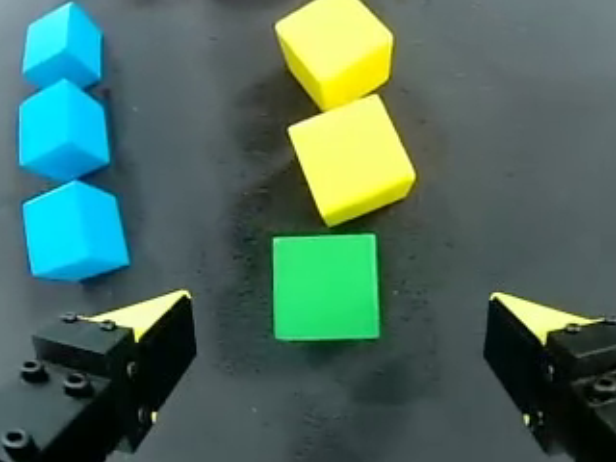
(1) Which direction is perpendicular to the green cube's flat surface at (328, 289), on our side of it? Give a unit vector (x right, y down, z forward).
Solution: x=-0.15, y=-0.10, z=-0.98
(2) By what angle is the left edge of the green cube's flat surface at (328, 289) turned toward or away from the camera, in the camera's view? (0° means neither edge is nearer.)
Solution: Away from the camera by 6 degrees
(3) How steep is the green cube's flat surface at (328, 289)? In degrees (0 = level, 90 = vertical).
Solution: 1 degree
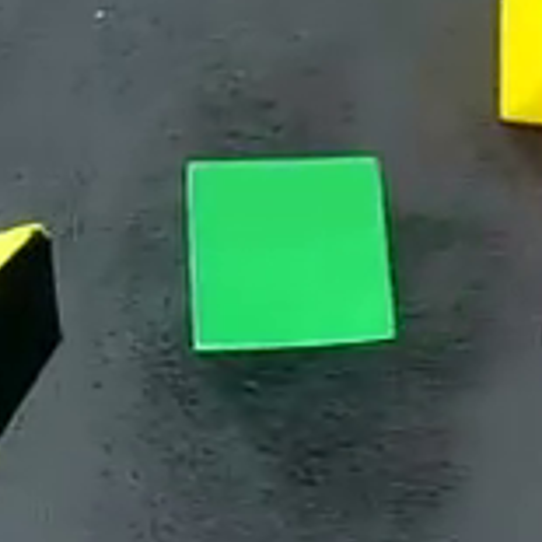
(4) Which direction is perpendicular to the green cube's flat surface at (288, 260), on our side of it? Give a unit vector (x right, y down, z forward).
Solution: x=0.06, y=-0.10, z=-0.99
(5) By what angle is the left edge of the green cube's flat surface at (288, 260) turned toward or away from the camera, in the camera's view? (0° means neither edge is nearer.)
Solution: Toward the camera by 5 degrees
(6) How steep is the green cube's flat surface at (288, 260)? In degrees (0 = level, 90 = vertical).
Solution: 1 degree
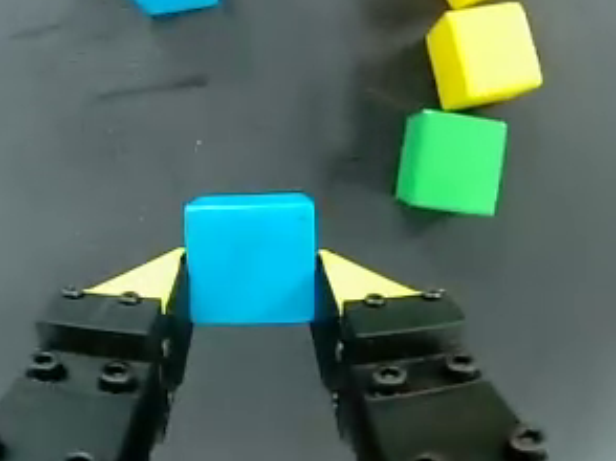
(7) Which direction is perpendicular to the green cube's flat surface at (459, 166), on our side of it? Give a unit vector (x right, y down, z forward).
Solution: x=-0.02, y=0.12, z=-0.99
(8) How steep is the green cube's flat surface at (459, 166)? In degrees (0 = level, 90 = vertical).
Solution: 2 degrees
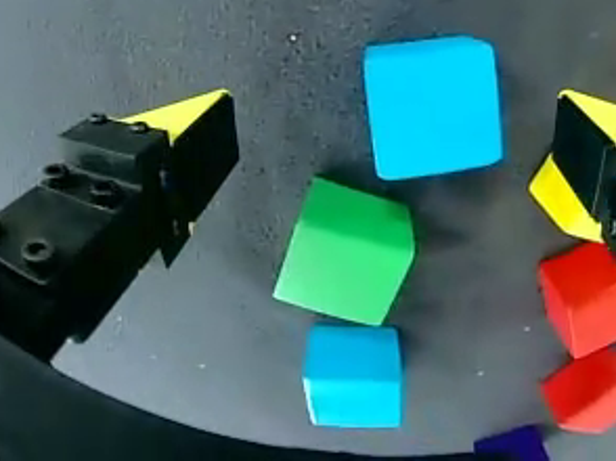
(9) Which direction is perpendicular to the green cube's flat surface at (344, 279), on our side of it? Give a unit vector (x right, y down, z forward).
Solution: x=-0.17, y=0.49, z=-0.86
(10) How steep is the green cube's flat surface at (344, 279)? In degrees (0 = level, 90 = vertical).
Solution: 1 degree
